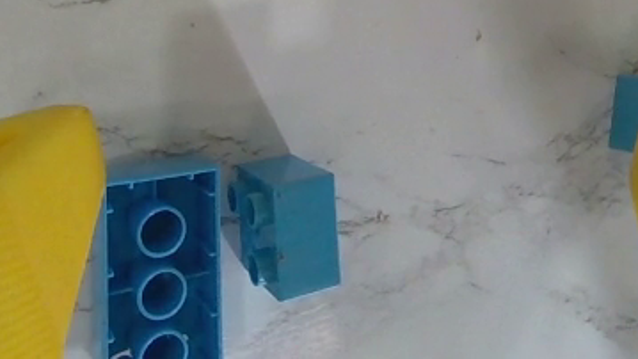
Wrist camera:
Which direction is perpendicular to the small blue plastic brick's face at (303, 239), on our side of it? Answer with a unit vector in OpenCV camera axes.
x=0.43, y=0.20, z=-0.88
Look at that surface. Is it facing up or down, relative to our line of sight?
down
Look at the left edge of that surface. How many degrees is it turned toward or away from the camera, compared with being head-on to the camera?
toward by 25 degrees
